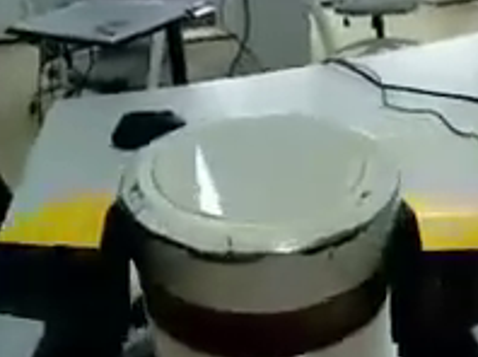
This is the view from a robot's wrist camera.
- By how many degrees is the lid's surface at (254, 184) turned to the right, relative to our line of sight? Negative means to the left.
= -4
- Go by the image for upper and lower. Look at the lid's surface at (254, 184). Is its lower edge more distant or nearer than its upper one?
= nearer
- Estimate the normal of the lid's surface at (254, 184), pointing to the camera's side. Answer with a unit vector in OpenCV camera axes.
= x=-0.05, y=-0.77, z=-0.63
